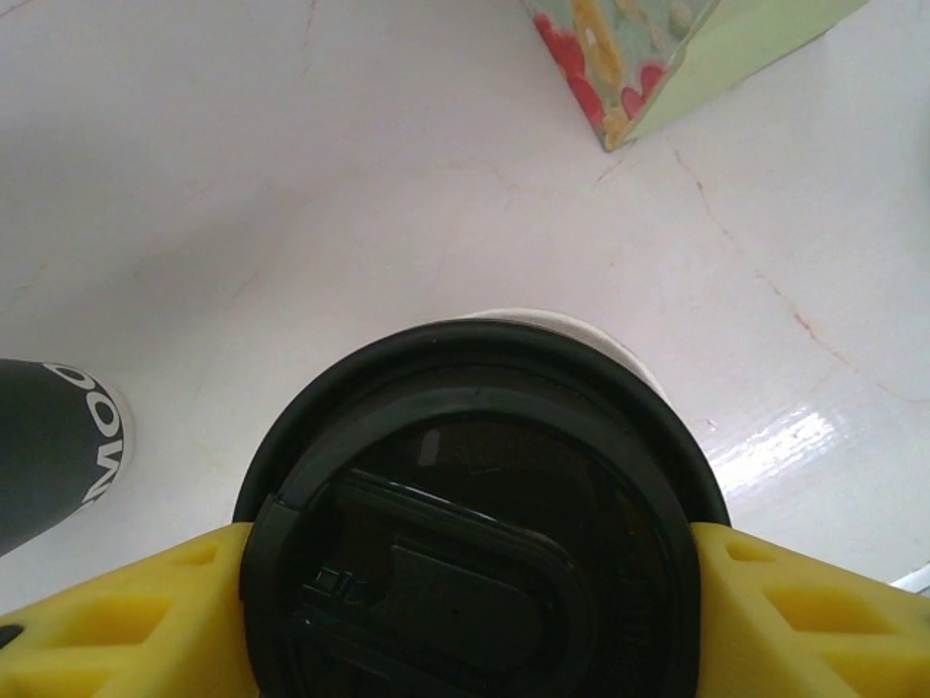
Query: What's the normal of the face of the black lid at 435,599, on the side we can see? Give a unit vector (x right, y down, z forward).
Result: [-0.03, -0.04, -1.00]
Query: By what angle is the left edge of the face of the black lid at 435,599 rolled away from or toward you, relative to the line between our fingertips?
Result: Away from me by 1 degree
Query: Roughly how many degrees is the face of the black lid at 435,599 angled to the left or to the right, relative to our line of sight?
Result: To the left by 5 degrees
